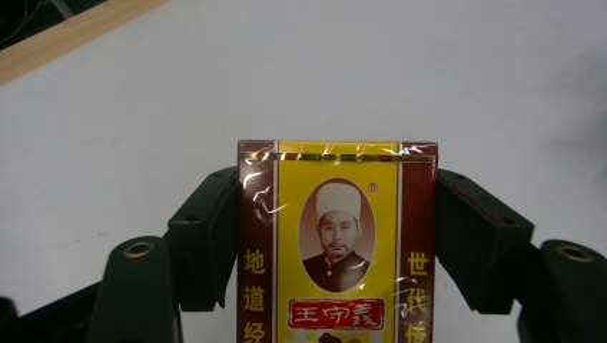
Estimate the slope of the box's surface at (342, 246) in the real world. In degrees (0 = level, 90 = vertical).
29 degrees.
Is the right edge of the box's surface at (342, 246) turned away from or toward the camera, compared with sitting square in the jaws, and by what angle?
0 degrees.
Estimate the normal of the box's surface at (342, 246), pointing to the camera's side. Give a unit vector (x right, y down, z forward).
x=0.01, y=-0.02, z=-1.00
